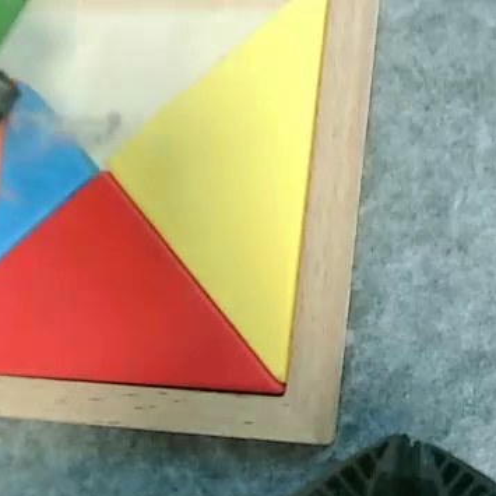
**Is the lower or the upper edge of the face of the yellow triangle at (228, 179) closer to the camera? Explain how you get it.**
Normal (right, down, forward): (-0.36, -0.28, -0.89)
Result: The lower edge

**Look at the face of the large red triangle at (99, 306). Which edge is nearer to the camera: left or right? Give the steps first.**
Normal (right, down, forward): (-0.39, -0.27, -0.88)
Result: The right edge

